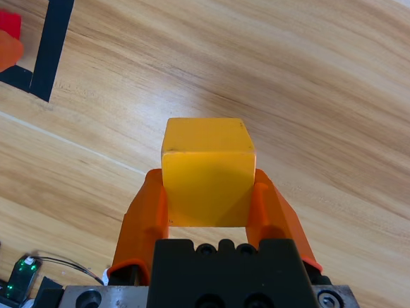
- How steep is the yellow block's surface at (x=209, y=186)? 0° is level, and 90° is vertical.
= 10°.
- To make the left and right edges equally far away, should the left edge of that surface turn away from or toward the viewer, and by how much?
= Turn it away from the viewer by 3°.
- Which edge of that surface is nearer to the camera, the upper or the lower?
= Upper.
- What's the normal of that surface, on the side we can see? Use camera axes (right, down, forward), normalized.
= [0.03, 0.43, -0.90]
